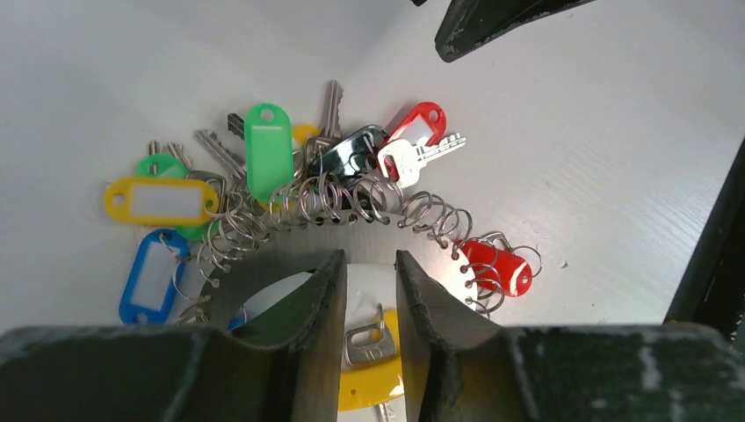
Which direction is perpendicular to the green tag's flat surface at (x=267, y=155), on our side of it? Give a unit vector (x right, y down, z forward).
x=0.24, y=-0.08, z=-0.97
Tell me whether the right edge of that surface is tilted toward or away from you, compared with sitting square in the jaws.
away from me
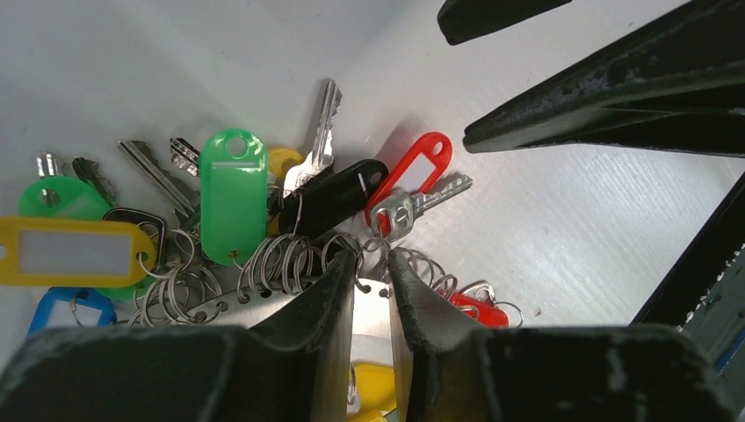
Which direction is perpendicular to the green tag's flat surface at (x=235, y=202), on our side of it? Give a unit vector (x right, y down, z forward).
x=0.35, y=0.23, z=-0.91
